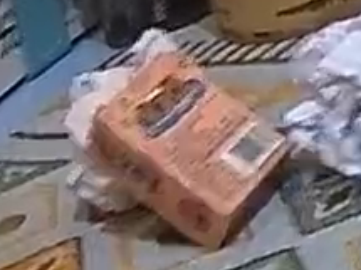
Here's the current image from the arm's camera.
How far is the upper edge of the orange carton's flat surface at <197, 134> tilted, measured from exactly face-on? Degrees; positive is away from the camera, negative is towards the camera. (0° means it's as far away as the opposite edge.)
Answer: 40
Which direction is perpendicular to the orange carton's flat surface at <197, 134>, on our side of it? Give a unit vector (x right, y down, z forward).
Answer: (0.21, -0.62, -0.75)
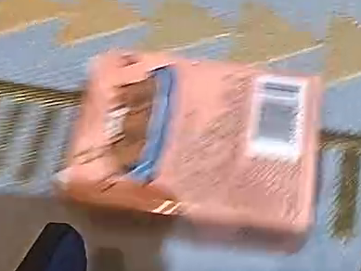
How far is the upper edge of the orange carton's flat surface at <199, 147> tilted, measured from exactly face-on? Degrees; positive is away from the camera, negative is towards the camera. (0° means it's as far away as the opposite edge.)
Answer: 23
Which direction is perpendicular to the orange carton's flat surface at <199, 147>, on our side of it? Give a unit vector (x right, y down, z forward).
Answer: (-0.09, -0.41, -0.91)
